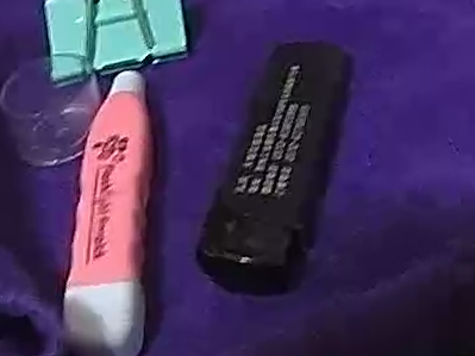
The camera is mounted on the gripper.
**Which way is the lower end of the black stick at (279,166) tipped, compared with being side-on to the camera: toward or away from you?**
Toward me

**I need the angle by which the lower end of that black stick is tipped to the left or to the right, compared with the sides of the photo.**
17° to the left

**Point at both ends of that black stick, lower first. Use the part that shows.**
(242,293) and (321,41)

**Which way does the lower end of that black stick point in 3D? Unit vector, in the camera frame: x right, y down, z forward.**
x=-0.25, y=0.70, z=-0.67

